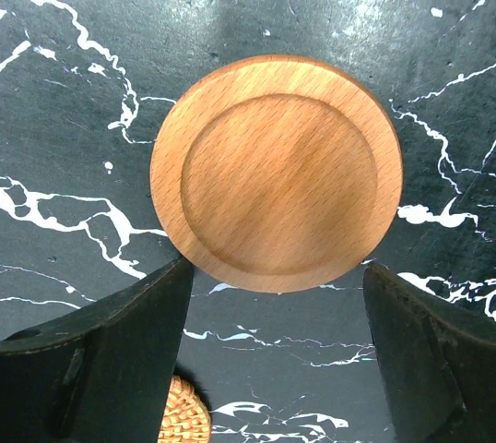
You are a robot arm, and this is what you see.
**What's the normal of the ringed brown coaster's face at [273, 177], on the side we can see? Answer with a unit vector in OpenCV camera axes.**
[-0.04, 0.50, -0.86]

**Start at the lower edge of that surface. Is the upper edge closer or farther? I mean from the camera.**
closer

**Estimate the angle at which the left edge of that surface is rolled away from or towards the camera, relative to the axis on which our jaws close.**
towards by 3°

